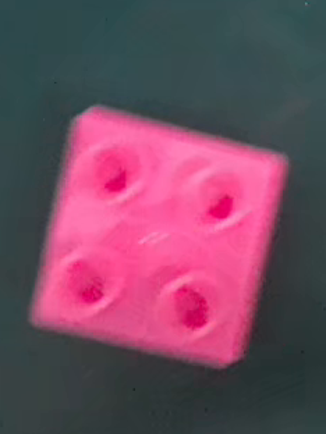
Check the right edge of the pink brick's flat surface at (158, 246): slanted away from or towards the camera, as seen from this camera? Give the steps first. Normal (right, down, forward): x=-0.20, y=-0.03, z=-0.98
Result: Towards the camera
